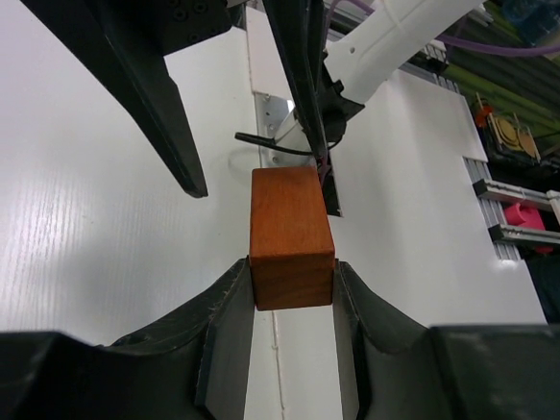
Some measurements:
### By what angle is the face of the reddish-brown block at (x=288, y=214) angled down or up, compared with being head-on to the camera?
up by 52 degrees

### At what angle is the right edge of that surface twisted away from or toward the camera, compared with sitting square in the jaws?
toward by 2 degrees

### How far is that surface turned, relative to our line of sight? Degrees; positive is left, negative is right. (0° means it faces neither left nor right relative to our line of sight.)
7

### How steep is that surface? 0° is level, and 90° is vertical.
38 degrees

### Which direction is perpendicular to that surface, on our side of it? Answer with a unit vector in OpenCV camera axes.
(-0.09, -0.79, -0.61)

